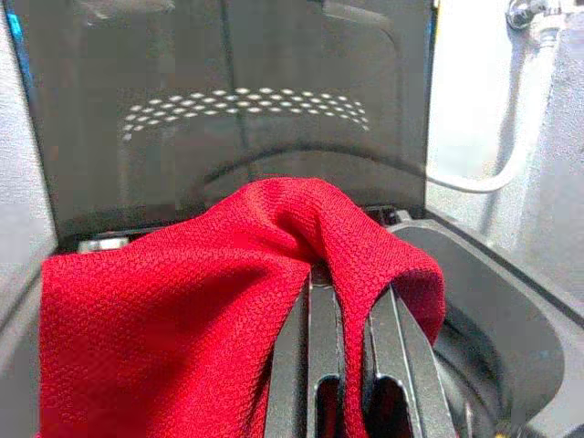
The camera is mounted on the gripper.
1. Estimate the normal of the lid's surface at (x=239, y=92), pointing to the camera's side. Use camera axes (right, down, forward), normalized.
[0.27, 0.36, -0.90]
